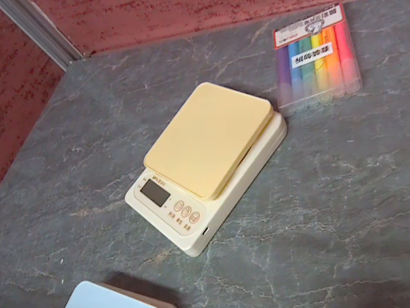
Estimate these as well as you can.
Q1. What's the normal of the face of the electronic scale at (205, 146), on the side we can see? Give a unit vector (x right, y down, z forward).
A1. x=-0.52, y=-0.56, z=-0.65

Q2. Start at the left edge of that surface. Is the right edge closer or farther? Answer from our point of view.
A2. closer

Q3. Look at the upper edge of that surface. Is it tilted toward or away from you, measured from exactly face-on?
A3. away

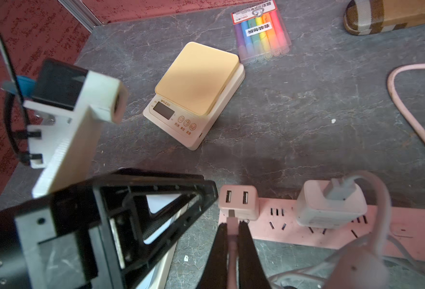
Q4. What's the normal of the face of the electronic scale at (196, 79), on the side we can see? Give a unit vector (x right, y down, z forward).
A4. x=-0.32, y=-0.32, z=-0.89

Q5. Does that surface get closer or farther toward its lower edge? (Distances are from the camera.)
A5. closer

